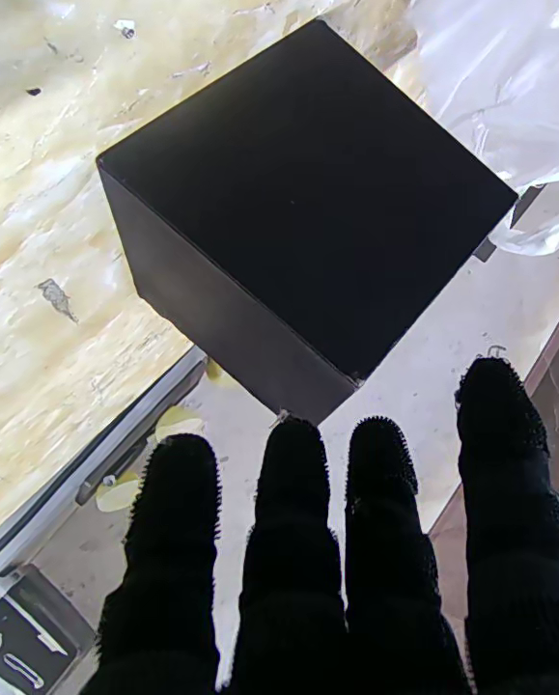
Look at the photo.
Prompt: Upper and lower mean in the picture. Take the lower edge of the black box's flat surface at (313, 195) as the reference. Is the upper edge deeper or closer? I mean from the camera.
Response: deeper

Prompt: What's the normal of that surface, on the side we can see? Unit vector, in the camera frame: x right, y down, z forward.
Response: (0.08, -0.30, -0.95)

